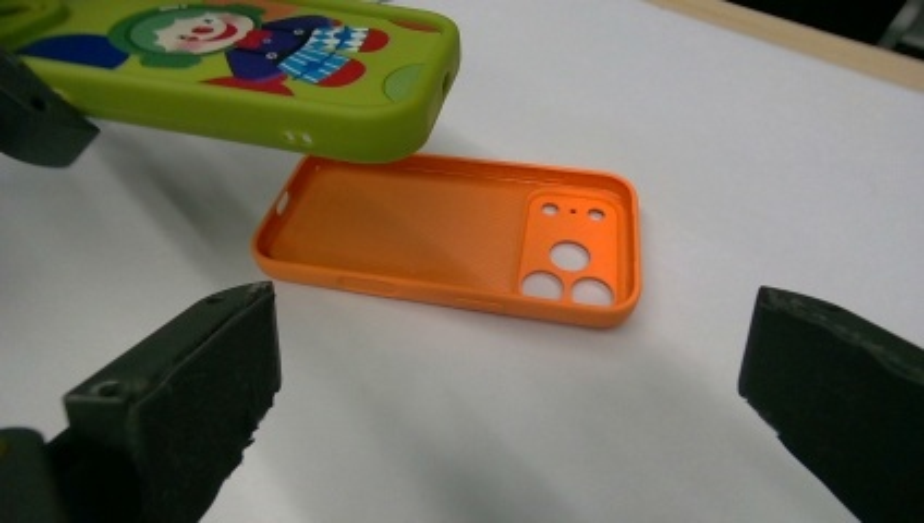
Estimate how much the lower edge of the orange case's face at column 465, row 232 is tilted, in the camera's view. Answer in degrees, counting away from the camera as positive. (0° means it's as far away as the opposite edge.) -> -41
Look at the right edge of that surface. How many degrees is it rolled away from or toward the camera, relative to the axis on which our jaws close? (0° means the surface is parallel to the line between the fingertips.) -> toward by 2 degrees
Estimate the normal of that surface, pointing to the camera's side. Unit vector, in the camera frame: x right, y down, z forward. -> x=-0.03, y=-0.60, z=-0.80
